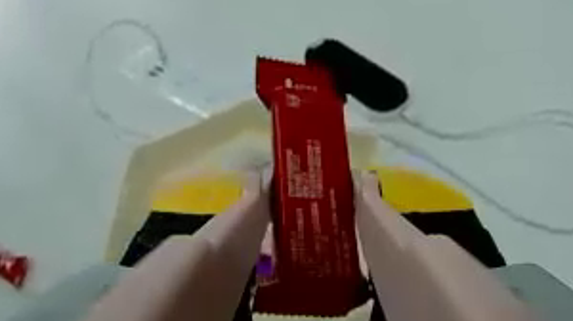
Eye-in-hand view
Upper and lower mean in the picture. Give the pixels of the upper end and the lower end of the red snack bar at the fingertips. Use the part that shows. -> (303,56) and (321,317)
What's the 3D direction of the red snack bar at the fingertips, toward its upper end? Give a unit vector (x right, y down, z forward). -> (-0.02, -0.88, 0.48)
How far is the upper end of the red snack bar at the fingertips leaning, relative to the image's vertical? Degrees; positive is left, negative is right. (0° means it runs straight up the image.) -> 4
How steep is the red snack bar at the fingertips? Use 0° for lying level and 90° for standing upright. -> 6°
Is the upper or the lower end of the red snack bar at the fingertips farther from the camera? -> the upper end
